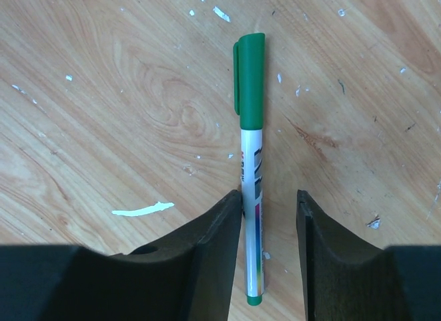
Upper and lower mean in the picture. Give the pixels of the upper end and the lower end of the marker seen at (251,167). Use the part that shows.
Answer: (247,33) and (256,305)
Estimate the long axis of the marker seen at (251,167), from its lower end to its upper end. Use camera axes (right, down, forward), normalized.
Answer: x=-0.06, y=-0.96, z=-0.27
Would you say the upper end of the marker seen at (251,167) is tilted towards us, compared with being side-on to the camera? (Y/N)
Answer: Y
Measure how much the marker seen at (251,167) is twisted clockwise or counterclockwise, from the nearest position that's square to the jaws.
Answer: 0°
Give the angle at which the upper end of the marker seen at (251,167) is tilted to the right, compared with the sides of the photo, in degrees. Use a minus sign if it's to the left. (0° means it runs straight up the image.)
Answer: -2
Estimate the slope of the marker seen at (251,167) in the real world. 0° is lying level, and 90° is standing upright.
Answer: 0°
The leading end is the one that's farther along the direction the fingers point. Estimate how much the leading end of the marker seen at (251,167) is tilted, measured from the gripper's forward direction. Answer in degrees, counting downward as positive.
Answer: -56
